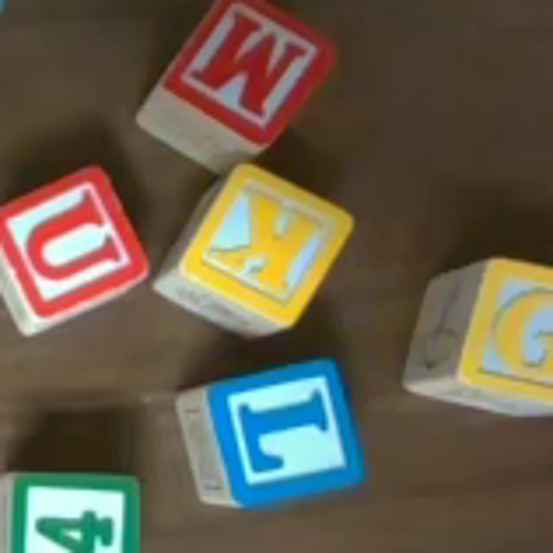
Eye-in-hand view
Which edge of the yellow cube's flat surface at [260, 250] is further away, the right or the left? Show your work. Normal (right, down, forward): (0.30, -0.14, -0.94)
Result: right
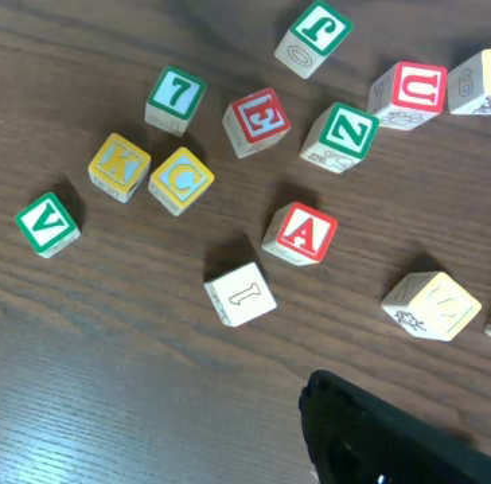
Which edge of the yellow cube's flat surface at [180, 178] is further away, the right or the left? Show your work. Normal (right, down, forward): (0.28, -0.07, -0.96)
Result: right
